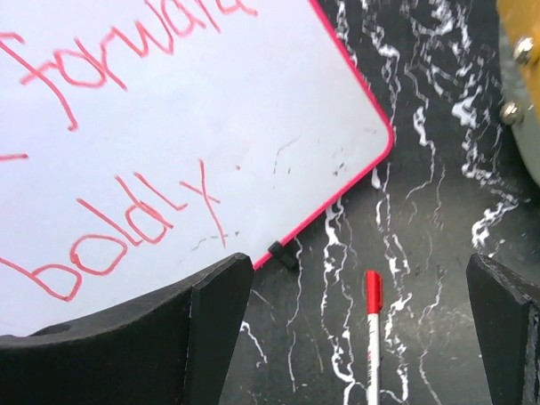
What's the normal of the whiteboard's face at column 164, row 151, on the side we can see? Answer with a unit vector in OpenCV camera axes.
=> x=0.21, y=0.22, z=-0.95
